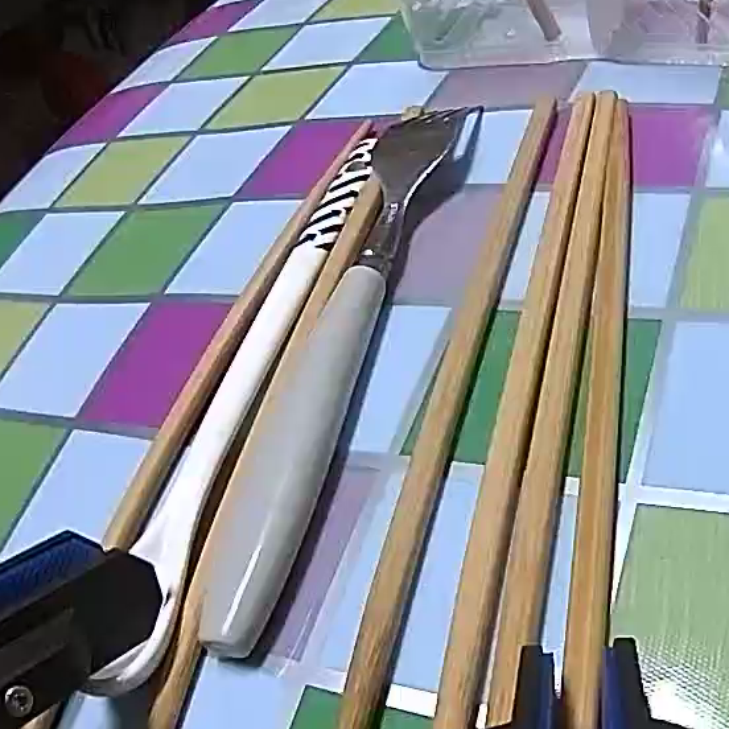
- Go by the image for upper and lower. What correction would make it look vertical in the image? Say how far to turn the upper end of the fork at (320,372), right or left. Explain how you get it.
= Ends: upper (446,100); lower (218,654)
Result: turn it left by 22°
